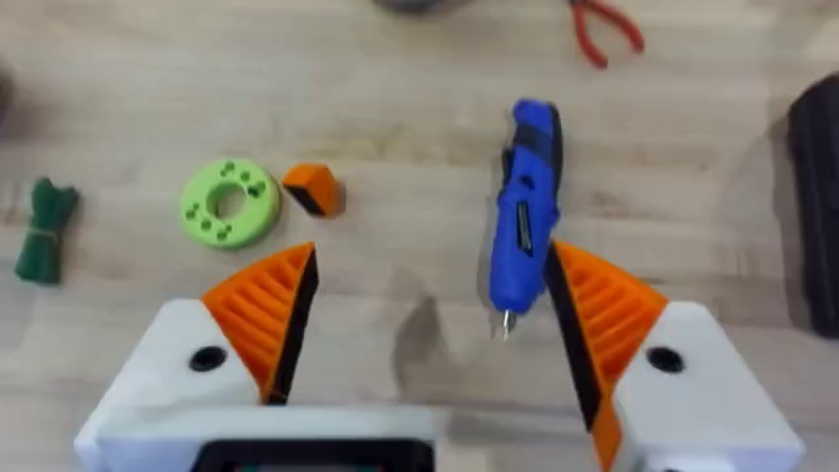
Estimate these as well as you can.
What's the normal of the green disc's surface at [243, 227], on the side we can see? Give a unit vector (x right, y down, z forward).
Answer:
(-0.06, -0.28, -0.96)
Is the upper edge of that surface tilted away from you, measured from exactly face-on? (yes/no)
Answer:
yes
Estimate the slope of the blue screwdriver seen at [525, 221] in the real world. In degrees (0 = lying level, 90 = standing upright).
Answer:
2 deg
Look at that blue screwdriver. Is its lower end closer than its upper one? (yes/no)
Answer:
yes
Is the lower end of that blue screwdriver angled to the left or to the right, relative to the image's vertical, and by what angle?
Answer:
to the left by 10 deg
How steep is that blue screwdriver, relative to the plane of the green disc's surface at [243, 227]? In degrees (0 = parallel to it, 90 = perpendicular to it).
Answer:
2 deg
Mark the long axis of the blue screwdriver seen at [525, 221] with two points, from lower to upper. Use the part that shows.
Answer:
[504, 338] and [545, 101]
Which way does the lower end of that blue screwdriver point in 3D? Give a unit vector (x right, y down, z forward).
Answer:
(-0.23, 0.93, -0.29)
